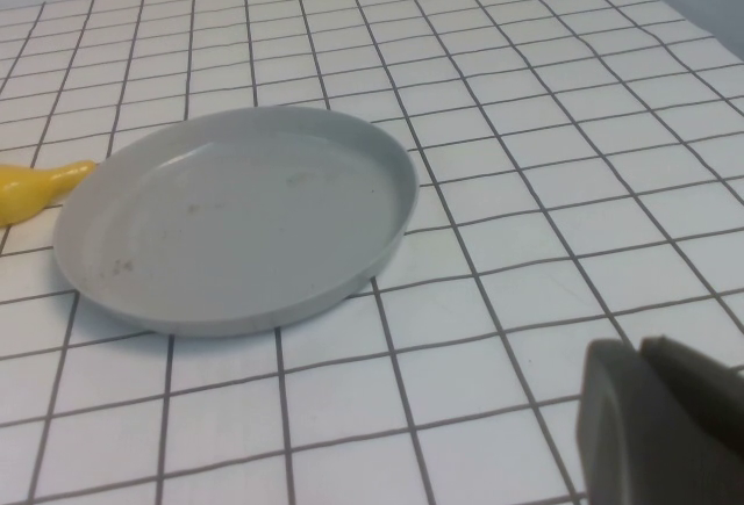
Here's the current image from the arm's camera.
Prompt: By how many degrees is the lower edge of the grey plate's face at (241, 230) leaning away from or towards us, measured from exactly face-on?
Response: towards by 53°

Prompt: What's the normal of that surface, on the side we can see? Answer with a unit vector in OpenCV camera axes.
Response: x=-0.05, y=-0.77, z=-0.64

